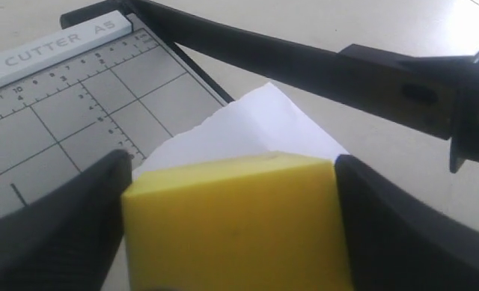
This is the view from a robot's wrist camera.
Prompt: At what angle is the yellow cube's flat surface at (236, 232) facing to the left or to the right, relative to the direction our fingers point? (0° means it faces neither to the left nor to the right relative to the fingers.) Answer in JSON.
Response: {"direction": "right", "degrees": 13}

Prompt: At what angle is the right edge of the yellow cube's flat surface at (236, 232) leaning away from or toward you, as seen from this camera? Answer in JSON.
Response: {"direction": "away", "degrees": 13}

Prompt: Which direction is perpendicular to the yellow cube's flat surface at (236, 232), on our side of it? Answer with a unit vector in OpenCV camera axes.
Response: [0.23, -0.07, -0.97]

